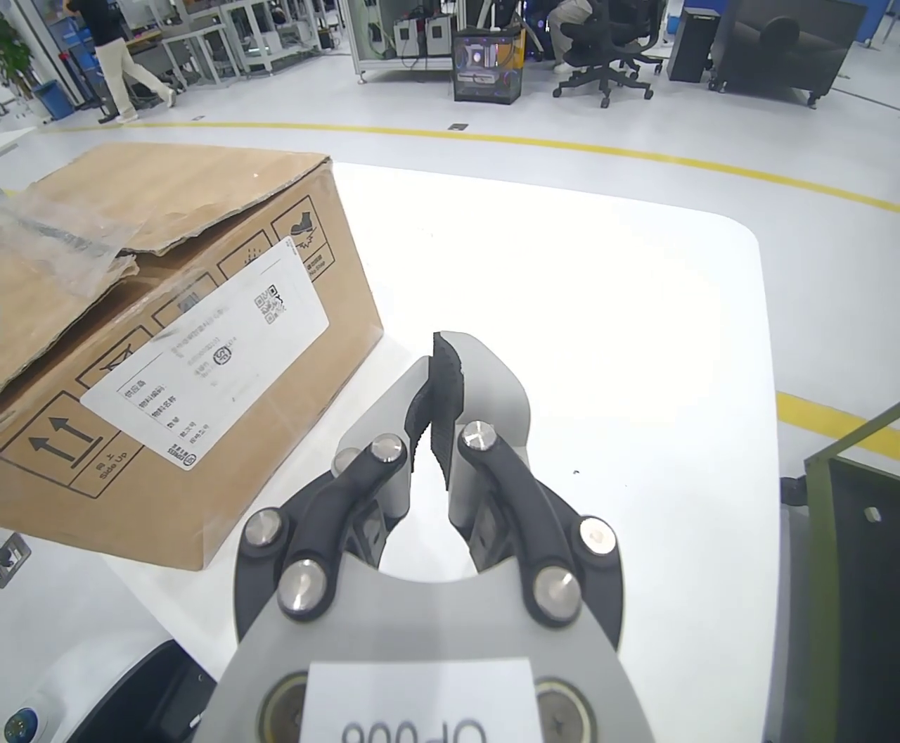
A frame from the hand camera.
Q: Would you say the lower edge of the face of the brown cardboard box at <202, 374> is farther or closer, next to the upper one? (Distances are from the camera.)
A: Farther
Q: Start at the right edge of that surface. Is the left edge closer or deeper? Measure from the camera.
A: Closer
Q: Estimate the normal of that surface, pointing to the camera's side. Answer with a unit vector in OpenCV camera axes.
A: x=0.88, y=0.34, z=-0.32
